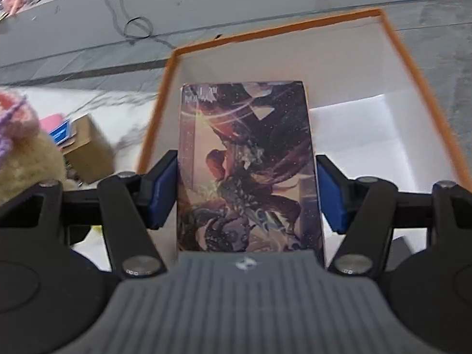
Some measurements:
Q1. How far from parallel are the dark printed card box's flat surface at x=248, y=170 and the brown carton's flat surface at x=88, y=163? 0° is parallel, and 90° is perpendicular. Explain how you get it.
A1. Normal (right, down, forward): [-0.02, -0.28, -0.96]
Other normal: [0.39, 0.64, -0.66]
Result: 63 deg.

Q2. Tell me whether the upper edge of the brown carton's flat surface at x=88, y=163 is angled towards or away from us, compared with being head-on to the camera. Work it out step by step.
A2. Normal (right, down, forward): [0.39, 0.64, -0.66]
Result: Towards us.

